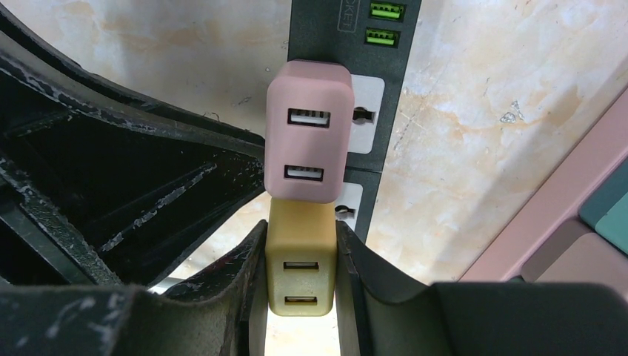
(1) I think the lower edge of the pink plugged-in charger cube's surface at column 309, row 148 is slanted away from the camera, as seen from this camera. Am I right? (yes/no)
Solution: Yes
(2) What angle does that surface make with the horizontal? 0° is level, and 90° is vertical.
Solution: 2°
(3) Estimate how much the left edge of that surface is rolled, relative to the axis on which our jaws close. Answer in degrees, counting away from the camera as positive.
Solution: 4
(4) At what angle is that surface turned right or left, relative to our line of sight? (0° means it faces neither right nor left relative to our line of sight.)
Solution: 4° left
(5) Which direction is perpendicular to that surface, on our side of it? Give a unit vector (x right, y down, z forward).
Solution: [-0.06, 0.41, -0.91]
